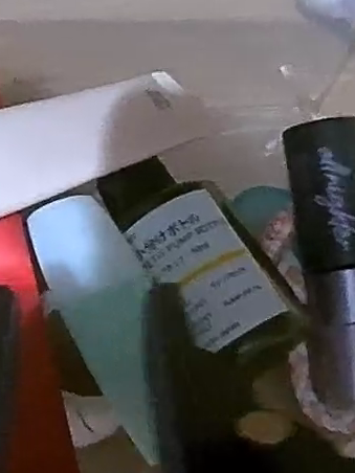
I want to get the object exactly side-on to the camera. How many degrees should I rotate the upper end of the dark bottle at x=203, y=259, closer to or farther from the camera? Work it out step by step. Ends: upper x=120, y=162; lower x=285, y=356
Axis, lower to upper (right, down, forward): x=-0.60, y=-0.71, z=0.36
Result: Turn it closer to the camera by 19 degrees
